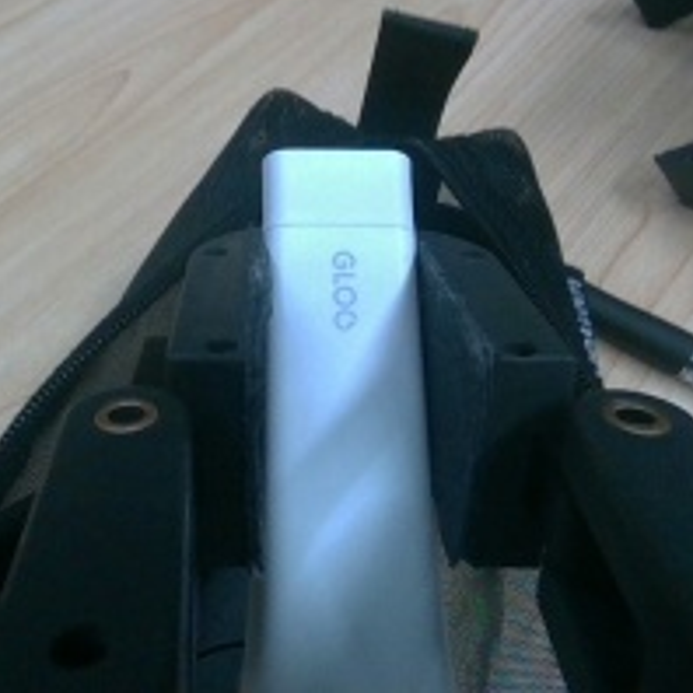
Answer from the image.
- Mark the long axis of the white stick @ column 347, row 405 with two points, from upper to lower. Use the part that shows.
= column 343, row 147 and column 350, row 692
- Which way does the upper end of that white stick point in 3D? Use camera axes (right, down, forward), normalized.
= (-0.01, -0.97, 0.25)
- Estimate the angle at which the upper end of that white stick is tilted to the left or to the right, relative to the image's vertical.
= Left by 1 deg
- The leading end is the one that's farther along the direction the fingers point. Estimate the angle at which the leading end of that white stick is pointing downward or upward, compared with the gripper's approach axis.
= Up by 53 deg
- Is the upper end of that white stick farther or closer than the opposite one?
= Farther
